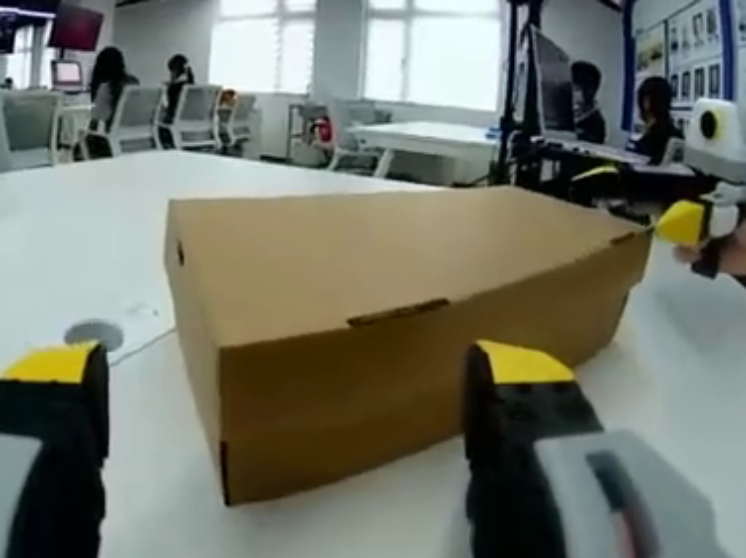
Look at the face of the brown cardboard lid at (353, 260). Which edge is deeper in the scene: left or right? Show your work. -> Normal (right, down, forward): [0.11, -0.91, -0.41]
Result: Right.
